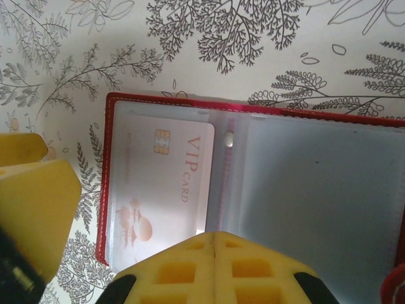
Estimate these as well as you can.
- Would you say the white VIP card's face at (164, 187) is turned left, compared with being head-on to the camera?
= yes
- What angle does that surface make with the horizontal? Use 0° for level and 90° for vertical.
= 2 degrees
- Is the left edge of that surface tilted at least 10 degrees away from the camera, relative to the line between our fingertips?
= yes
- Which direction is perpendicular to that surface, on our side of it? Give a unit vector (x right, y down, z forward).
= [-0.51, 0.03, -0.86]
